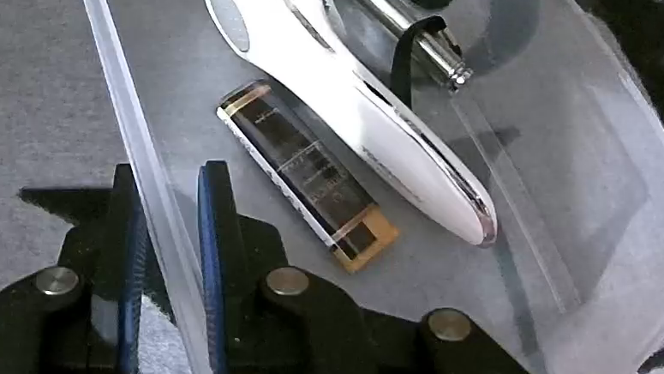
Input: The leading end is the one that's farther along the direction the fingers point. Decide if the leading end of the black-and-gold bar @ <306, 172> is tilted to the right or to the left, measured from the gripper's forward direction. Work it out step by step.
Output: Ends: upper <233, 90>; lower <379, 254>
Axis, lower to upper (right, down, forward): (-0.66, -0.74, 0.10)
Fingers: (-0.28, -0.50, 0.82)
Result: Left
